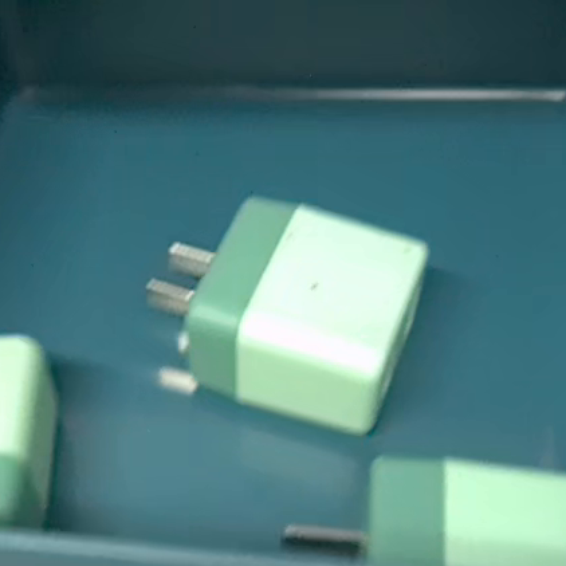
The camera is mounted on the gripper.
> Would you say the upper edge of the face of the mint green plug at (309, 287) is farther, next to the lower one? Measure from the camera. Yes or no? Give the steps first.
Normal (right, down, forward): x=0.04, y=-0.66, z=-0.75
Result: Yes
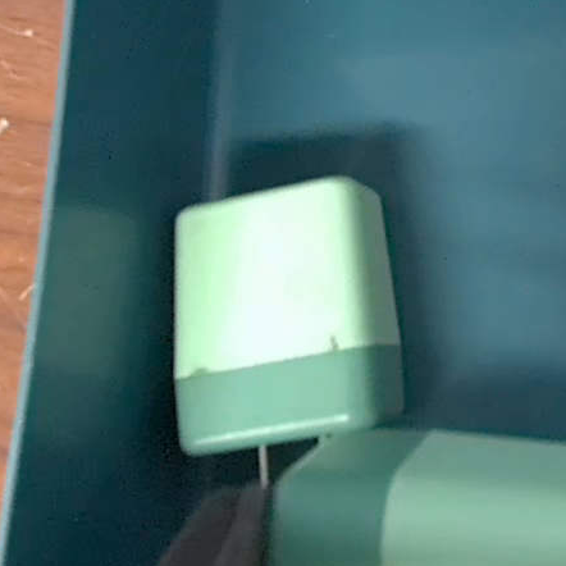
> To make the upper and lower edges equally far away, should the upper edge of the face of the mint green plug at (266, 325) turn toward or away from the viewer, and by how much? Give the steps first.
Normal (right, down, forward): x=-0.32, y=-0.07, z=-0.94
Result: Turn it 2 degrees toward the viewer
